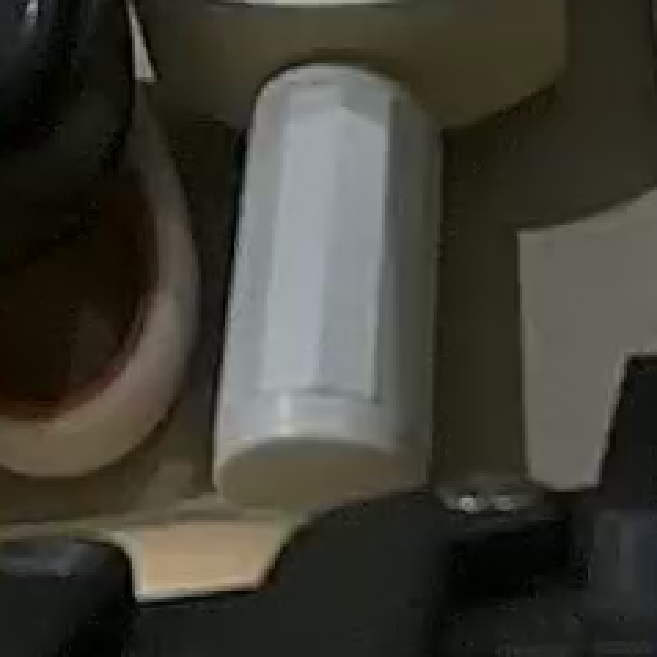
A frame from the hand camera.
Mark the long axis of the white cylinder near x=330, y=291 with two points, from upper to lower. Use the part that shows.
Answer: x=345, y=64 and x=319, y=518
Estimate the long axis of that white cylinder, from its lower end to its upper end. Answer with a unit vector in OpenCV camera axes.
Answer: x=0.05, y=-0.83, z=0.55
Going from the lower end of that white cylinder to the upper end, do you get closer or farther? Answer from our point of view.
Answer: farther
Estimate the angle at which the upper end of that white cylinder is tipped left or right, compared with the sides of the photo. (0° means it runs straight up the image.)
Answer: right by 3 deg
